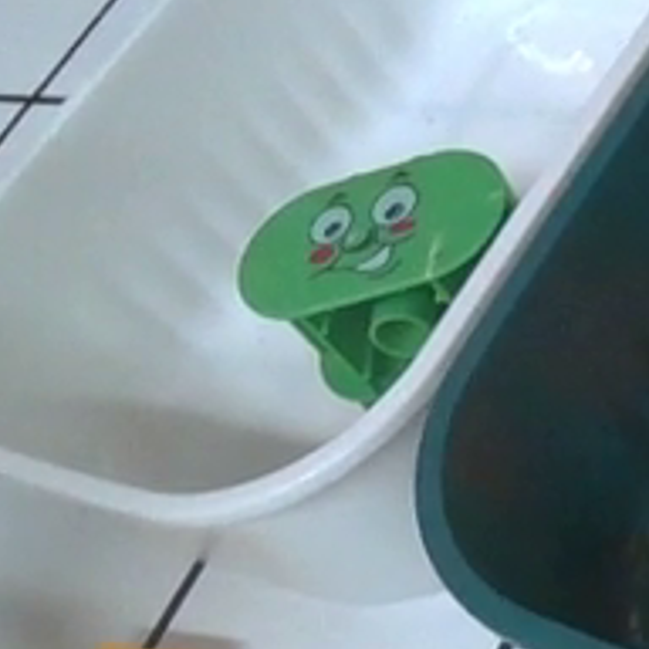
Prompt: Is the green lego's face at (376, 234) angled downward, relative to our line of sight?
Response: no

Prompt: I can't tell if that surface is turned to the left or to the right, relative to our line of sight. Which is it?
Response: left

